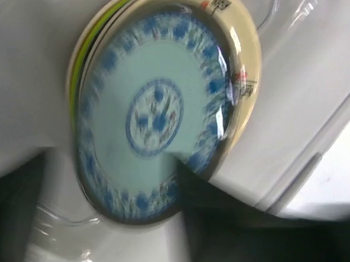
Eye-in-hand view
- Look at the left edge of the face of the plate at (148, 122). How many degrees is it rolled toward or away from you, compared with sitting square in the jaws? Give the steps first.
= Normal (right, down, forward): x=0.69, y=0.28, z=-0.66
Line between the fingertips: x=0.99, y=0.00, z=0.16
Result: Toward me by 35°.
